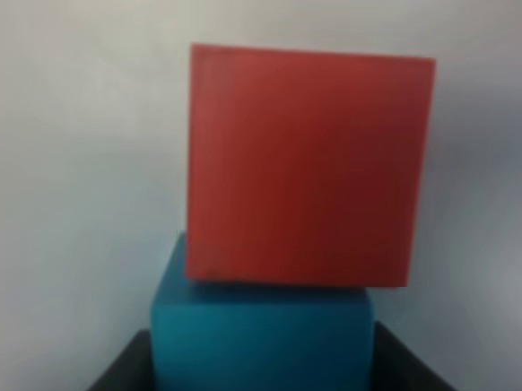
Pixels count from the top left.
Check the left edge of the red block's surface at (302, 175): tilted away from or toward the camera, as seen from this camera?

toward

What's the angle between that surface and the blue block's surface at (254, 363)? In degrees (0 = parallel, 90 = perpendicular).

1°

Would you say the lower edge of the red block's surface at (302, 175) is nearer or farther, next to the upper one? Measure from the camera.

farther

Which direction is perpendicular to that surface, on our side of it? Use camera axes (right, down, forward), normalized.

(0.08, 0.19, -0.98)

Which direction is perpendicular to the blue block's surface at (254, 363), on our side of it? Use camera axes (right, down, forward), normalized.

(0.06, 0.19, -0.98)

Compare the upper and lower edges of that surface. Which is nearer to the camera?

upper

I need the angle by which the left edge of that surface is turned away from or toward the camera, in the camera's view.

3° toward

